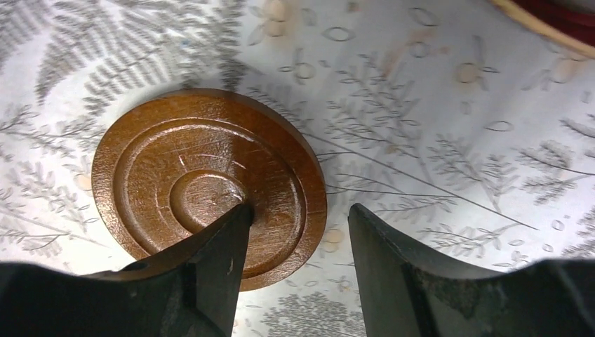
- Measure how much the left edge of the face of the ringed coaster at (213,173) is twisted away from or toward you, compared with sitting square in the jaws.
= Away by 2°
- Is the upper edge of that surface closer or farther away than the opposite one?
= Closer
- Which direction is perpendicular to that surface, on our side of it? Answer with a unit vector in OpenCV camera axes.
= (-0.05, 0.45, -0.89)
